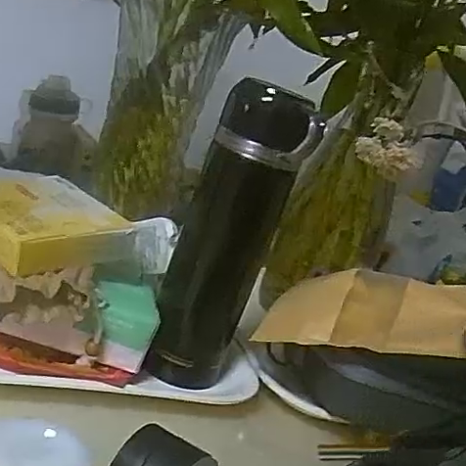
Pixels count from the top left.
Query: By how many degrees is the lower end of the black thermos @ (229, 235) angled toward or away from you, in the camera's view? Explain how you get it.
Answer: Ends: lower (181, 389); upper (275, 84)
Axis, upper to lower (right, down, forward): (-0.29, 0.91, 0.29)
Result: 18° away.
